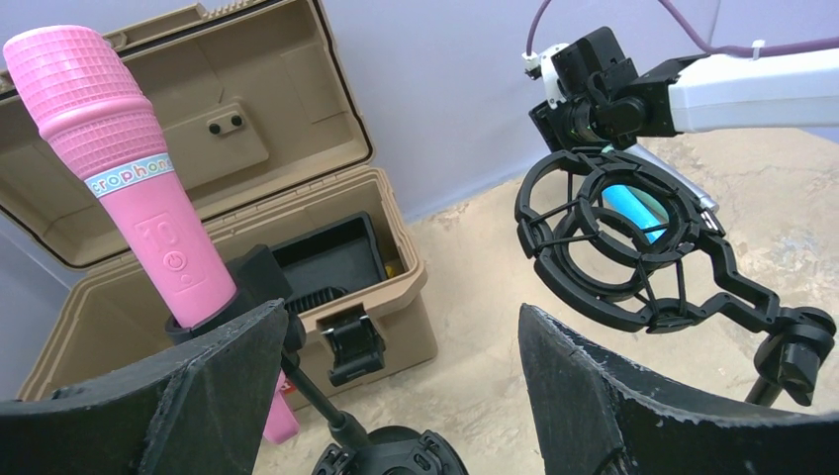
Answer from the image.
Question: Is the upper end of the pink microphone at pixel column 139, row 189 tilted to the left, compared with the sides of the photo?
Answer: Yes

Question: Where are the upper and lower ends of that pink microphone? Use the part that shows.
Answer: column 39, row 28 and column 215, row 314

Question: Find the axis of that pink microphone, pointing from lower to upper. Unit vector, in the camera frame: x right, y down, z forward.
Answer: [-0.33, -0.88, -0.35]

